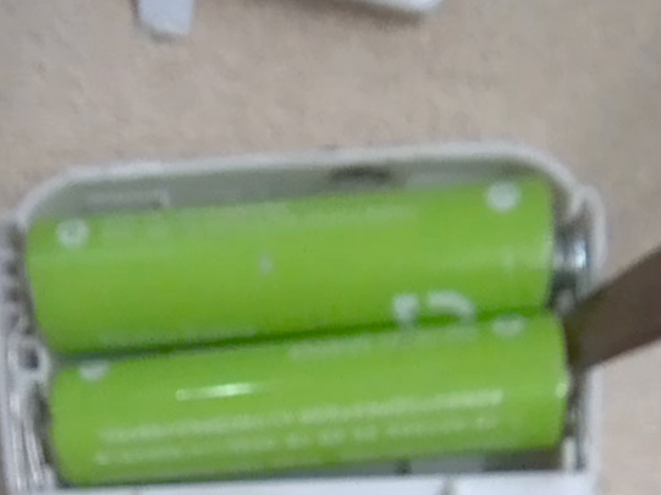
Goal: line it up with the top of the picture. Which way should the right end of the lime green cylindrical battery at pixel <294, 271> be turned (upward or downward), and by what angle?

turn it 6° downward

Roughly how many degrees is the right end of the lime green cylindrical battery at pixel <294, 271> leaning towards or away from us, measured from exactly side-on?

0°

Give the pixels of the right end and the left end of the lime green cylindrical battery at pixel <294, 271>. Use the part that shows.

<558, 241> and <31, 300>

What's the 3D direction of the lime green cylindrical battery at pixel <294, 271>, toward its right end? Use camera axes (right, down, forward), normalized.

[0.99, -0.09, 0.04]

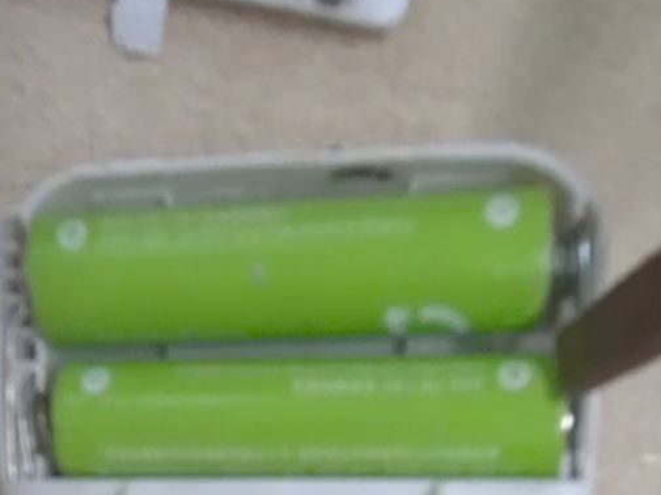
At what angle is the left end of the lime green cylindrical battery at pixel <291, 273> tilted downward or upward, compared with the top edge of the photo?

2° downward

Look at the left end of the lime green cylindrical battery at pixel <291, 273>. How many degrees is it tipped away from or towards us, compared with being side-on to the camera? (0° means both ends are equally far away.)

7° away from us

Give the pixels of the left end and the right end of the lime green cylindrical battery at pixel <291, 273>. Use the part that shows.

<28, 283> and <558, 263>

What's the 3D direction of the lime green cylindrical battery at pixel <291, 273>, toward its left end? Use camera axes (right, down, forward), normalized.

[-1.00, 0.03, 0.07]

